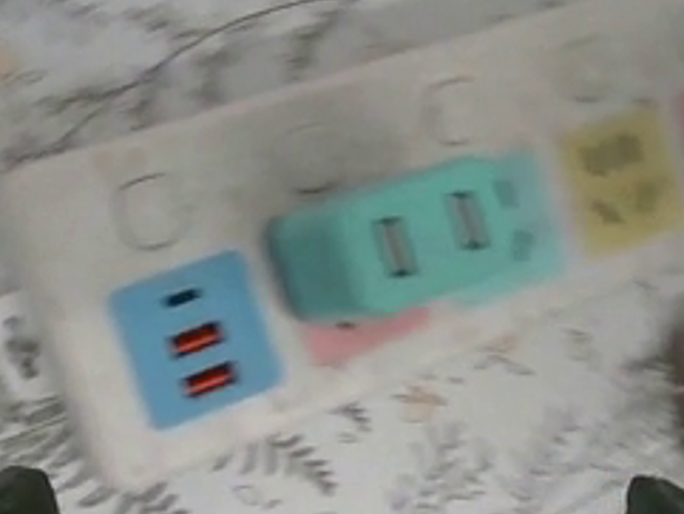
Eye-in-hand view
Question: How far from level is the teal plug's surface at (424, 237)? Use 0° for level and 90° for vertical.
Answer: 1 deg

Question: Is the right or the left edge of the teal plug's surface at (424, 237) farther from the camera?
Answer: right

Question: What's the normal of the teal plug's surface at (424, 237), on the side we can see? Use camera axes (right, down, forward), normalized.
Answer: [0.40, -0.05, -0.91]

